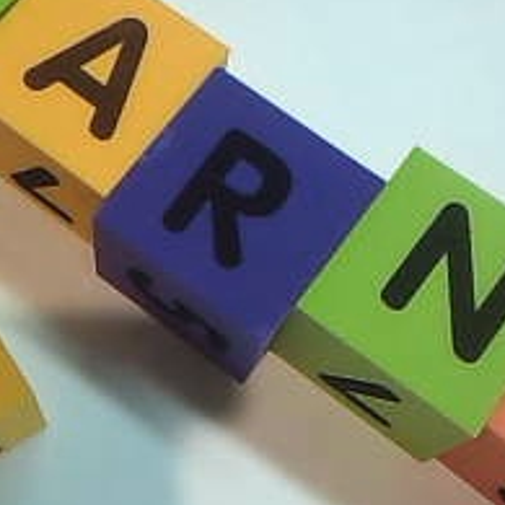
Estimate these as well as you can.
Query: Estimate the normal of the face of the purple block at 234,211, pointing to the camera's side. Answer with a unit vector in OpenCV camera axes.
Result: (0.02, -0.32, -0.95)
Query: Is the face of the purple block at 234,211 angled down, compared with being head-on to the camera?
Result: No
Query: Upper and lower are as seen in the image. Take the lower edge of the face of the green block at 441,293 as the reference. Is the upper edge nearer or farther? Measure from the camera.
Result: Farther
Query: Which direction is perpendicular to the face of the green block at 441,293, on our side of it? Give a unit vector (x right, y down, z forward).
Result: (0.06, -0.29, -0.95)
